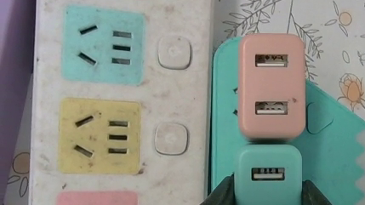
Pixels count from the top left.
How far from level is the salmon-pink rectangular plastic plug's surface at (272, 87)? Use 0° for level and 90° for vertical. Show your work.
Normal (right, down, forward): [-0.14, -0.14, -0.98]
Up: [0.04, -0.12, -0.99]
Result: 10 degrees
